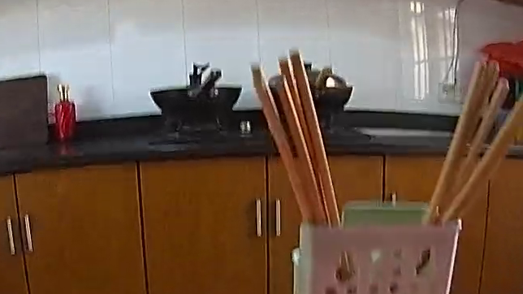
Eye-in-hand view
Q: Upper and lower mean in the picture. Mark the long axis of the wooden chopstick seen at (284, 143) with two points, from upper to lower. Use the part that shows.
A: (251, 65) and (314, 223)
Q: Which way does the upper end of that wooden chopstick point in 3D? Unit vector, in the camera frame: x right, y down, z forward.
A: [-0.35, -0.83, -0.43]
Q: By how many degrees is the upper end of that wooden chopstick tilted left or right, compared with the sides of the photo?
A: 22 deg left
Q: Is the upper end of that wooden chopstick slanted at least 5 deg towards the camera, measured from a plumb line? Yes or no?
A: yes
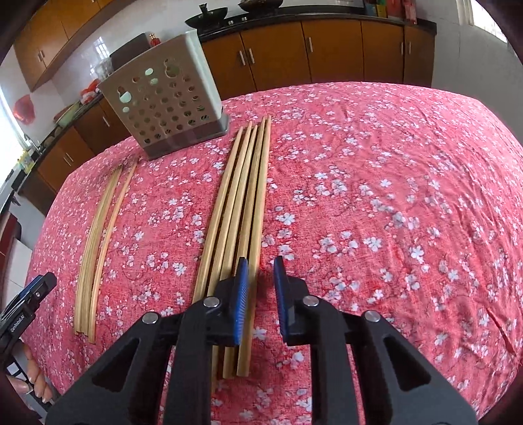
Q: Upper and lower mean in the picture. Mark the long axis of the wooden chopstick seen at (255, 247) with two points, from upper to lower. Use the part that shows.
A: (269, 115) and (243, 376)
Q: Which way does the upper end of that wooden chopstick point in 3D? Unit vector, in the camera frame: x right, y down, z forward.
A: [0.08, -0.83, 0.55]
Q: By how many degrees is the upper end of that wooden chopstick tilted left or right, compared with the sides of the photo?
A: 6 deg right
